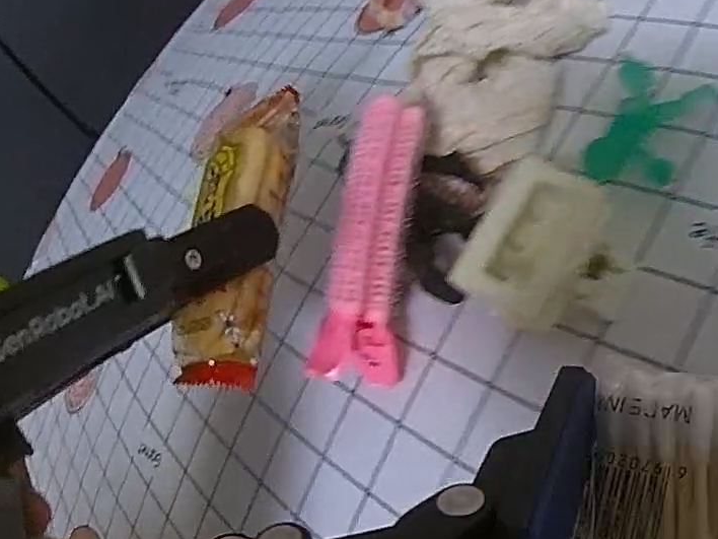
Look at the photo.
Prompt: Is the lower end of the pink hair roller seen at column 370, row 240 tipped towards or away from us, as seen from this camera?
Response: Towards us.

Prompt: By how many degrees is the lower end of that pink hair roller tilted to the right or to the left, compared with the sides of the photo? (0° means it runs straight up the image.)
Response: To the left by 9°.

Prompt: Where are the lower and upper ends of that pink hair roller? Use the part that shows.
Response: column 352, row 384 and column 398, row 98

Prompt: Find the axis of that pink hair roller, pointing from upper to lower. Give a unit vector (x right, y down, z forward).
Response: [-0.16, 0.98, -0.09]

